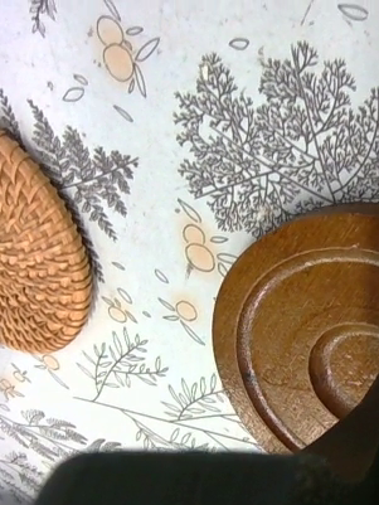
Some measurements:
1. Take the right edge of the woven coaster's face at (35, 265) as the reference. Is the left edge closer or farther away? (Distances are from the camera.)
farther away
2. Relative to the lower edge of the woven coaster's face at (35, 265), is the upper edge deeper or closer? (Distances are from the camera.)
closer
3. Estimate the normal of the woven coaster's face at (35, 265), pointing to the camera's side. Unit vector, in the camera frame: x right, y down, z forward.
(-0.62, 0.34, -0.70)
